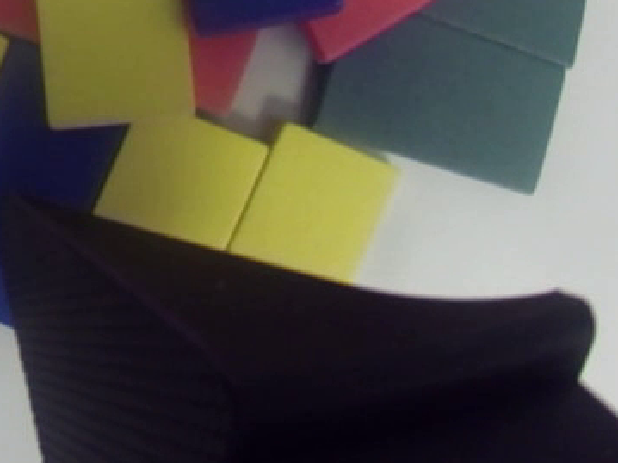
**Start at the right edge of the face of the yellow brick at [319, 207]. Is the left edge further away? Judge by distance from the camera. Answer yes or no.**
No.

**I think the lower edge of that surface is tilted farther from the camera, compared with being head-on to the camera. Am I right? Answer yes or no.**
Yes.

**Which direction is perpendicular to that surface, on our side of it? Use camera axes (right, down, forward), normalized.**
x=0.20, y=0.23, z=-0.95

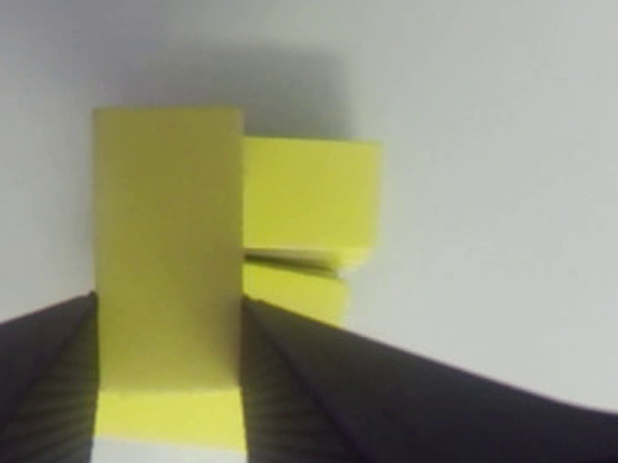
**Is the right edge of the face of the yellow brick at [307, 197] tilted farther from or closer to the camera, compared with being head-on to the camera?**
Farther.

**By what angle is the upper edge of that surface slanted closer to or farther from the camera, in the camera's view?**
1 degree closer.

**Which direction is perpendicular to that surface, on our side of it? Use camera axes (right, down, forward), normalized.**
x=0.20, y=0.07, z=-0.98

